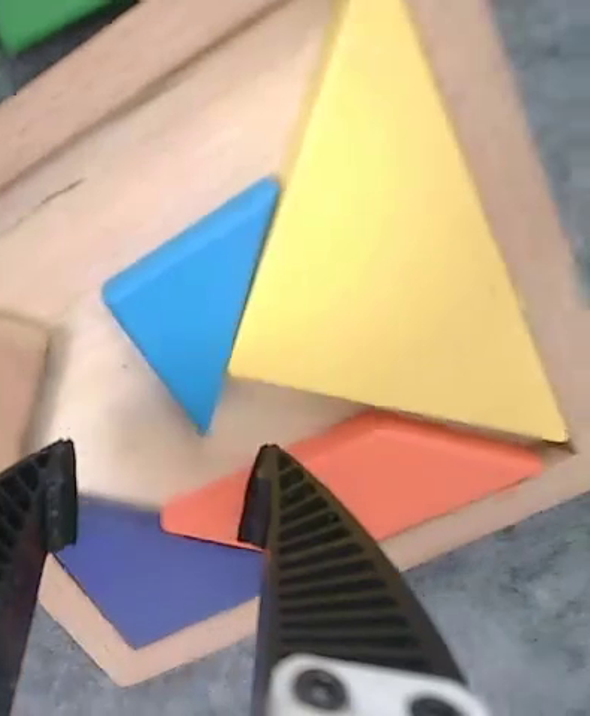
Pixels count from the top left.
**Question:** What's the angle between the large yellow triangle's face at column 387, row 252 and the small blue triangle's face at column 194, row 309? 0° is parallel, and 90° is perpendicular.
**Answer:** 1°

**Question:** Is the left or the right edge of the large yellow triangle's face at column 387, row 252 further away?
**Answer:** right

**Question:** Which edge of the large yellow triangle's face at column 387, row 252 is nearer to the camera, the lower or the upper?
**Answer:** upper

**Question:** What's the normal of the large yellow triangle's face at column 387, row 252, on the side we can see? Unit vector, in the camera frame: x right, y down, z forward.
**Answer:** x=0.21, y=0.44, z=-0.87

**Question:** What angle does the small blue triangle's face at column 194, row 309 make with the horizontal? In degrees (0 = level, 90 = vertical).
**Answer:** 3°

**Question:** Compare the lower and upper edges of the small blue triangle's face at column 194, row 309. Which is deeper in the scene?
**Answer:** lower

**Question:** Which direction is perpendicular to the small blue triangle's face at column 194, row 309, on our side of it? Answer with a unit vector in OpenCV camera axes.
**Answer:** x=0.21, y=0.44, z=-0.87

